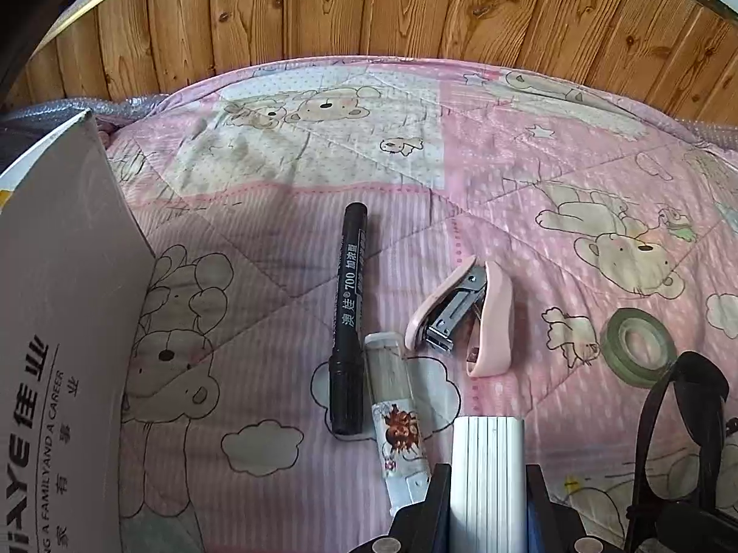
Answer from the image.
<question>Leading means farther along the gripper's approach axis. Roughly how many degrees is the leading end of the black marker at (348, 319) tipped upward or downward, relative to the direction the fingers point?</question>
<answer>Up by 53 degrees</answer>
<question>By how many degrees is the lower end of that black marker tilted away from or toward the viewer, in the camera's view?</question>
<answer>Toward by 36 degrees</answer>
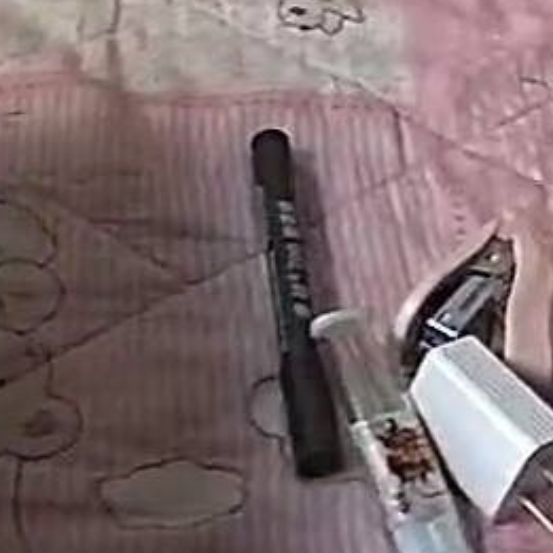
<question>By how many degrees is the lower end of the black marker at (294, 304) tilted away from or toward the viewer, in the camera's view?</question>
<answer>Toward by 41 degrees</answer>
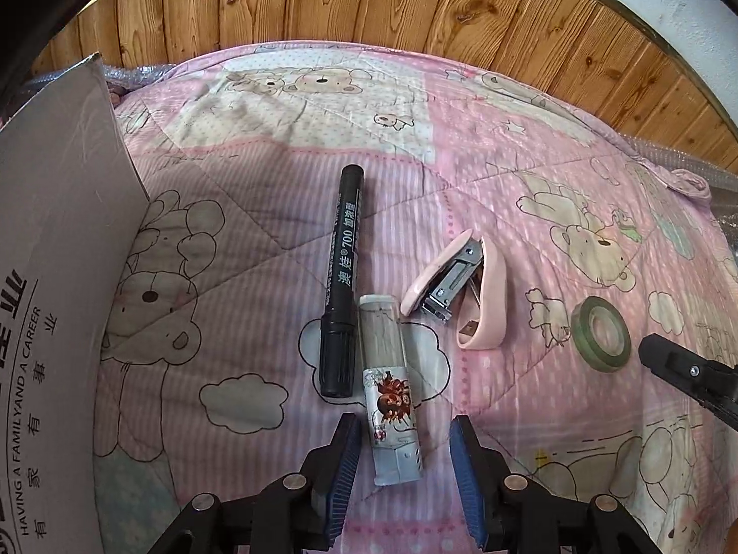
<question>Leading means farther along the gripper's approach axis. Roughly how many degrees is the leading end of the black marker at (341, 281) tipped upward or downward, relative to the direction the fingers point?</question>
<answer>Up by 55 degrees</answer>
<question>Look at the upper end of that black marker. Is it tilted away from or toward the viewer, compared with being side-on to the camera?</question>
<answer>Away</answer>
